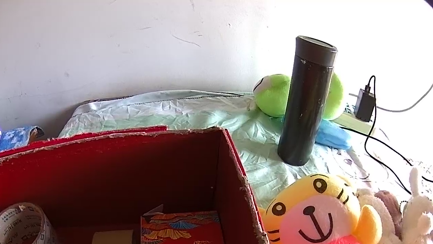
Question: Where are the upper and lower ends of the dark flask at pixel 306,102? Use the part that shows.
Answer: 317,39 and 290,165

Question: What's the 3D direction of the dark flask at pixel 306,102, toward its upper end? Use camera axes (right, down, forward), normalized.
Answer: x=0.03, y=-0.86, z=-0.51

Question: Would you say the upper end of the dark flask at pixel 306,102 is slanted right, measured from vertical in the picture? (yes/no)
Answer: Yes.

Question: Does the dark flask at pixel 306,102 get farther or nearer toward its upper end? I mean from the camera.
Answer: Nearer.

